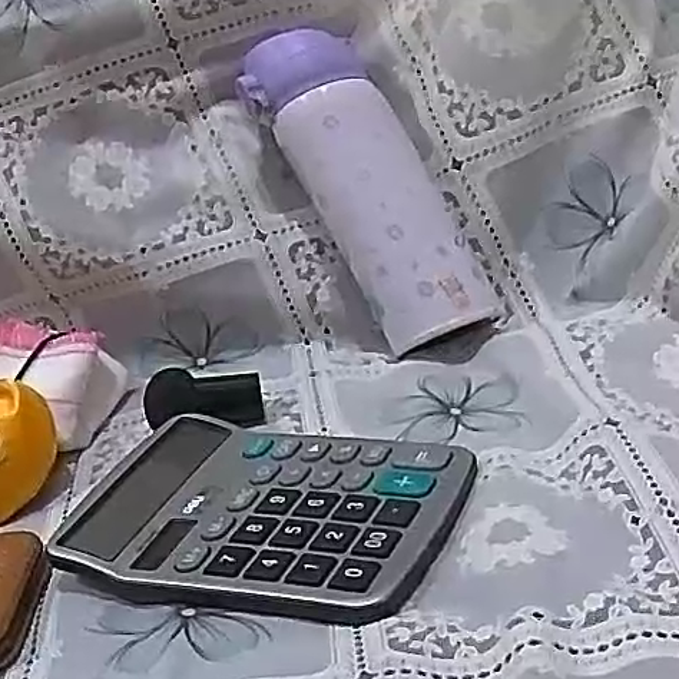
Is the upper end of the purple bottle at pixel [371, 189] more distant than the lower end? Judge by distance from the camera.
yes

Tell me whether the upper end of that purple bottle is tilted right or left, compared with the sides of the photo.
left

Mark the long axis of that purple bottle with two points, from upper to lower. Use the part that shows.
[278, 33] and [455, 352]

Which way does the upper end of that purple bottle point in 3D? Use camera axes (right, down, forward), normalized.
x=-0.41, y=-0.90, z=0.15

